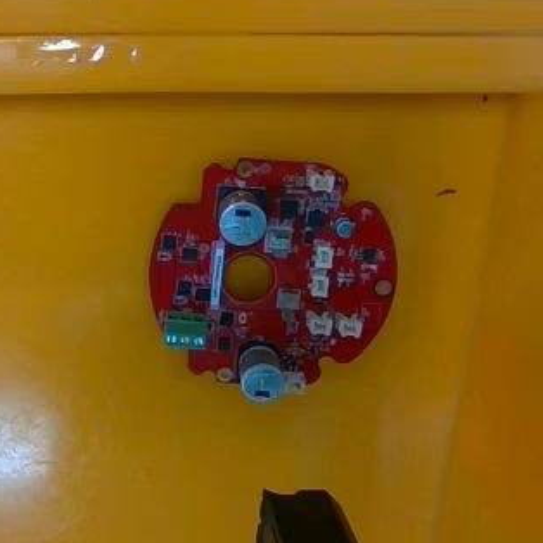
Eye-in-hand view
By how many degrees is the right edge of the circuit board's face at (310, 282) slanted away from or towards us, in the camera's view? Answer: Away from us by 9 deg
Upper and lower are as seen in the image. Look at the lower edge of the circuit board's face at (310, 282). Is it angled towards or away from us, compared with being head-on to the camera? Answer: Away from us
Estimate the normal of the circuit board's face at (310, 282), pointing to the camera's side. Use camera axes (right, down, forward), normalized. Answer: [0.09, 0.37, -0.92]
